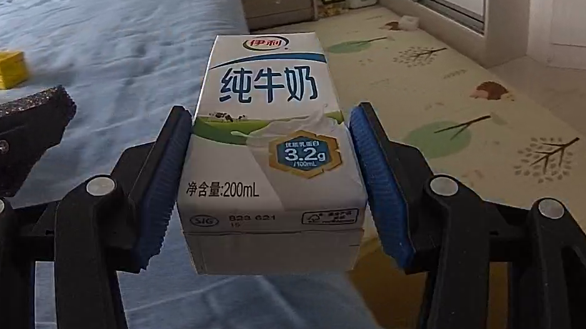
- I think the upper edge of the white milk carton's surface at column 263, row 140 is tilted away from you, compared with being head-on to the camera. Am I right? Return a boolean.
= True
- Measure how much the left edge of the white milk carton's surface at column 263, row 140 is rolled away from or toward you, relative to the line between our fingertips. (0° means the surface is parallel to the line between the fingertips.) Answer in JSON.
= {"direction": "none", "degrees": 0}
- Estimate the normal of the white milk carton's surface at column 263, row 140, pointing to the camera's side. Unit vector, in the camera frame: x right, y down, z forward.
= [0.03, -0.72, -0.69]
